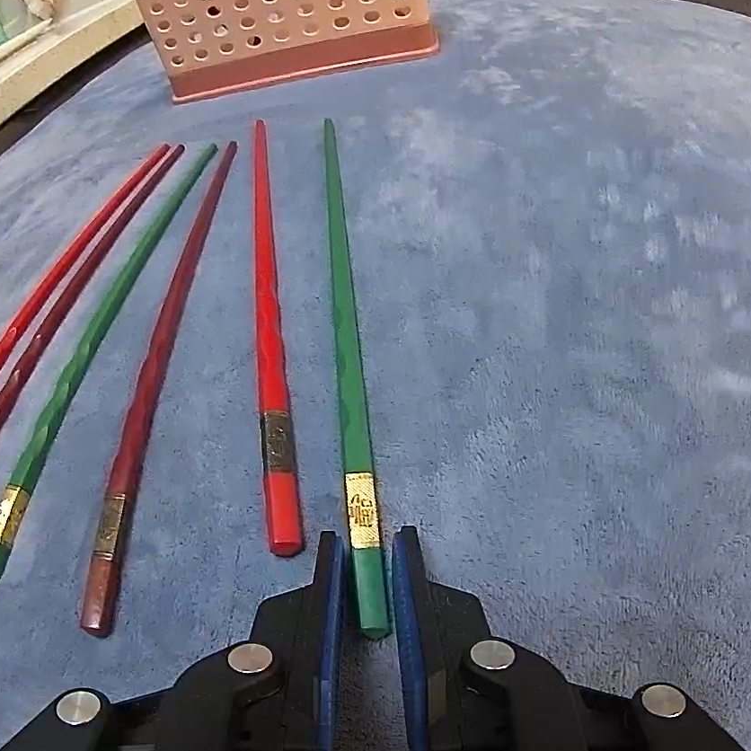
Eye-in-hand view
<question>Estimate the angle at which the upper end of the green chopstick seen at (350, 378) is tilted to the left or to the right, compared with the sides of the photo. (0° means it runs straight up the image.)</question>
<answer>5 deg left</answer>
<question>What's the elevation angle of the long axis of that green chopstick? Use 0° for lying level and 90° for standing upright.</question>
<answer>1 deg</answer>
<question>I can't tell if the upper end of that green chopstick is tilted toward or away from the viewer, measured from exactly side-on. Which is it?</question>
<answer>away</answer>
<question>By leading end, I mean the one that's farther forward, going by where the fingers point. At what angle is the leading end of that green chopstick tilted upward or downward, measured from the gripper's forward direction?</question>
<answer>39 deg up</answer>
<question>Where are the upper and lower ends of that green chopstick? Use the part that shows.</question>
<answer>(328, 118) and (373, 639)</answer>
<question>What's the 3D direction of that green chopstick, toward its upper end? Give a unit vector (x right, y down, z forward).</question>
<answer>(-0.09, -0.76, 0.64)</answer>
